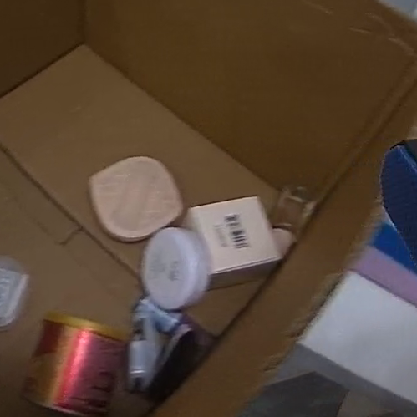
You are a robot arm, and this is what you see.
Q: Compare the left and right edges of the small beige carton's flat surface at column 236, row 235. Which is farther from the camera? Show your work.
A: Normal (right, down, forward): (0.17, -0.41, -0.90)
Result: Right.
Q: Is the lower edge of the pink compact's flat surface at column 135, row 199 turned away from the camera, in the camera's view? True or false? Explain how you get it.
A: Normal (right, down, forward): (0.19, -0.41, -0.89)
Result: False.
